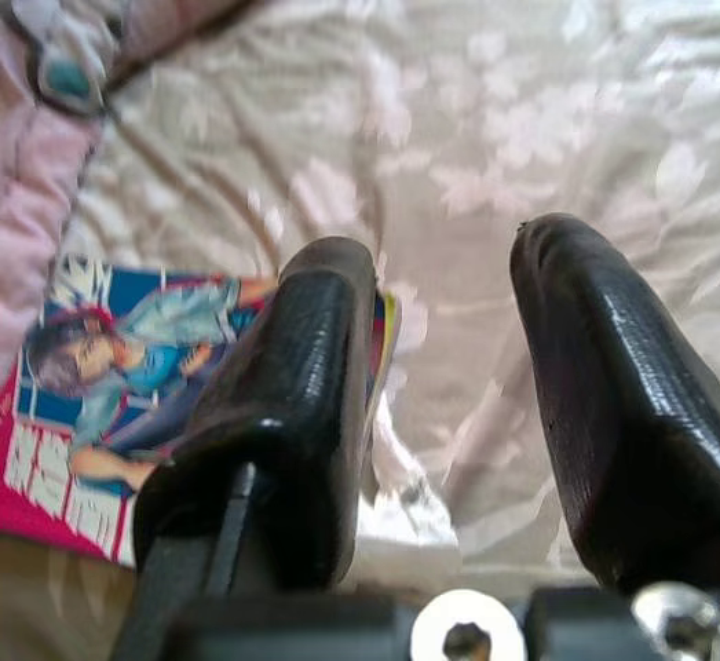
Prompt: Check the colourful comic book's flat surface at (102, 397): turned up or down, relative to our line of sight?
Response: up

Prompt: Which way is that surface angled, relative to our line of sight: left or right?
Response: left

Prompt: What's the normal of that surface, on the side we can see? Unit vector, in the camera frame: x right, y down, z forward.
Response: [-0.28, -0.45, -0.85]

